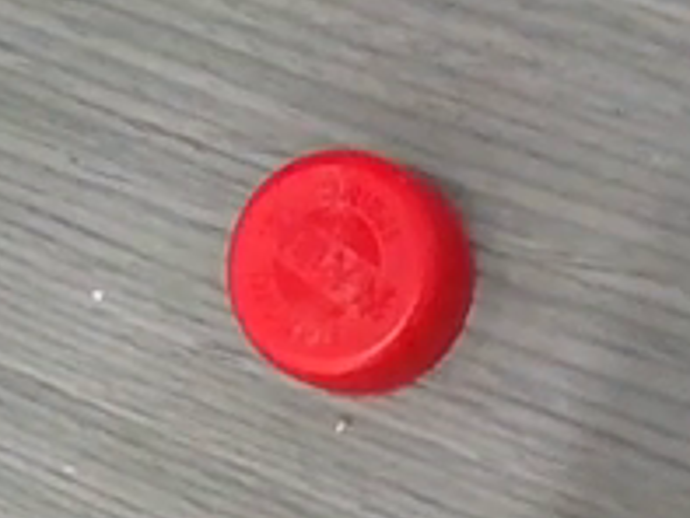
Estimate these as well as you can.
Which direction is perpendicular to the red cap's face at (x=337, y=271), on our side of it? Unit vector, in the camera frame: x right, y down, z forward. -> [-0.37, -0.18, -0.91]
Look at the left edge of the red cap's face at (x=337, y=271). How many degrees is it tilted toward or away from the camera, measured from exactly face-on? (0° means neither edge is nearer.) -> Away by 22°.
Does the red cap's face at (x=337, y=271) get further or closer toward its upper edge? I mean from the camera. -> Further.
